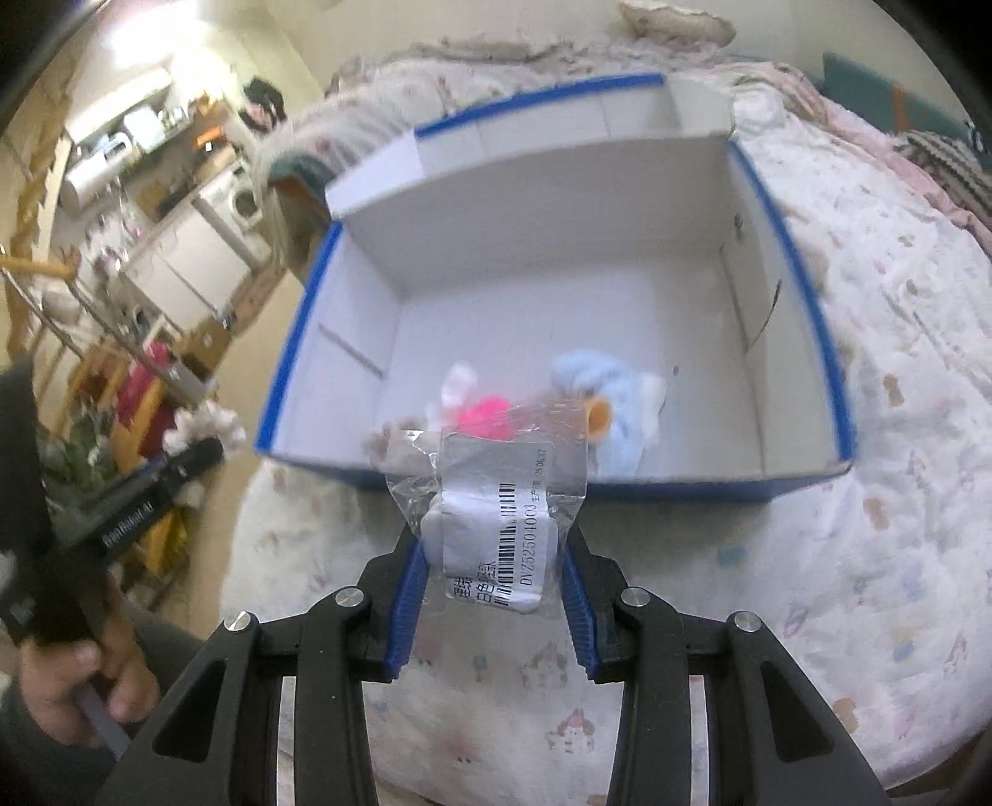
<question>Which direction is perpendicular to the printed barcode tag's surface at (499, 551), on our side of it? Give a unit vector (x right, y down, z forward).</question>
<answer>x=-0.08, y=0.10, z=-0.99</answer>
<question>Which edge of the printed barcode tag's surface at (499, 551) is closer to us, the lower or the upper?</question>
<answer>Upper.</answer>
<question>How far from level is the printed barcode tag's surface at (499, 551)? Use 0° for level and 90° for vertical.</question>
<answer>42 degrees.</answer>
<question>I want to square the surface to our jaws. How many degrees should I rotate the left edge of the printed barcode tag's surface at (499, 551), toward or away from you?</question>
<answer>Turn it 5 degrees toward me.</answer>
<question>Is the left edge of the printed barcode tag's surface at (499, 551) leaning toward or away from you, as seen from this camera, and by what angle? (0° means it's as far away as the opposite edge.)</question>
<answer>5 degrees away.</answer>
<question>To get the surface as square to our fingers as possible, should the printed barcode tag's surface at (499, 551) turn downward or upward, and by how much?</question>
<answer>Turn it 5 degrees down.</answer>
